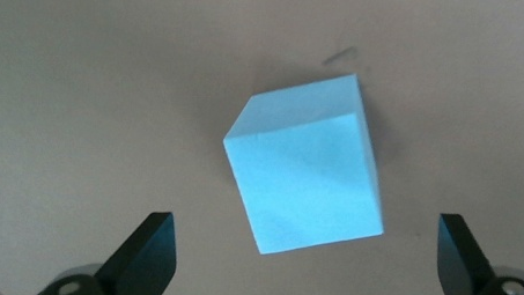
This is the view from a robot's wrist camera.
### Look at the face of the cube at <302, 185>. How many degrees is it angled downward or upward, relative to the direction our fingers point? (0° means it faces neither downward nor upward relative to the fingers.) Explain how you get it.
Normal (right, down, forward): x=-0.17, y=0.41, z=-0.90
Fingers: x=0.16, y=-0.25, z=0.95
Result: 9 degrees downward

